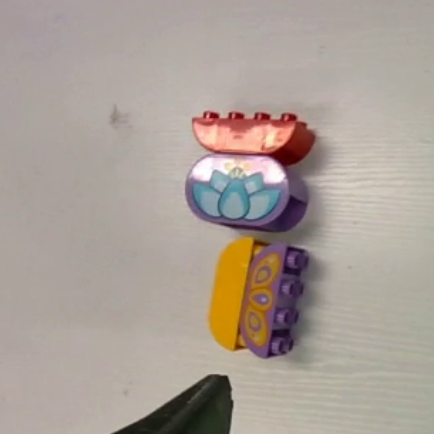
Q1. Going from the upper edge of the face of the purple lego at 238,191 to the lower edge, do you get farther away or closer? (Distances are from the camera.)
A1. Closer.

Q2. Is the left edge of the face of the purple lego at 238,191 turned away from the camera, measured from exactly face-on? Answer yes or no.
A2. Yes.

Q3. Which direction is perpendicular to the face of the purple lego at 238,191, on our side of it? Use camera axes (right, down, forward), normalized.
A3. x=-0.47, y=-0.13, z=-0.87

